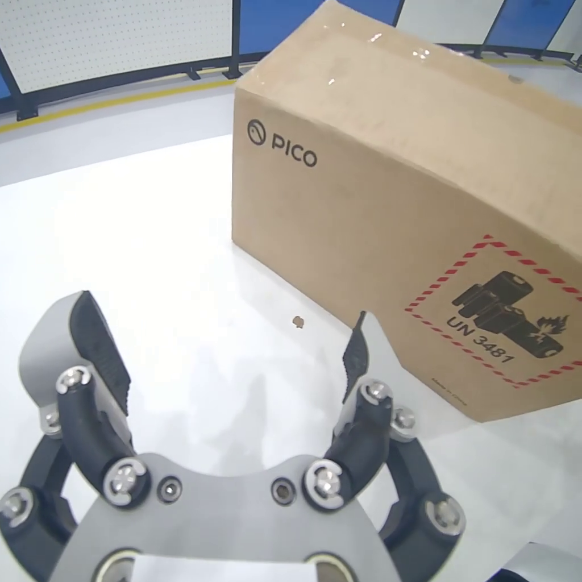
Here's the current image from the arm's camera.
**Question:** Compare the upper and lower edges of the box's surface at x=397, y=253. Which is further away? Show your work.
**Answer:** Normal (right, down, forward): [-0.59, 0.59, -0.55]
Result: lower

